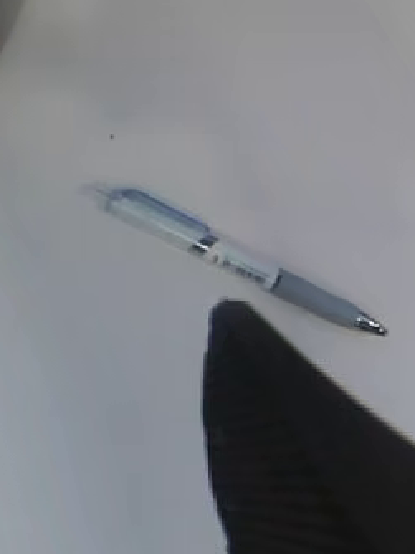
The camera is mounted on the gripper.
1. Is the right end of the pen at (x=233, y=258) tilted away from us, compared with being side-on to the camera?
yep
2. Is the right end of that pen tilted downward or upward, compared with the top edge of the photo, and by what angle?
28° down
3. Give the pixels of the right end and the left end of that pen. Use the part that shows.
(x=384, y=337) and (x=97, y=187)
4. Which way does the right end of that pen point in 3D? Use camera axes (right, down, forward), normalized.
x=0.88, y=0.45, z=0.16
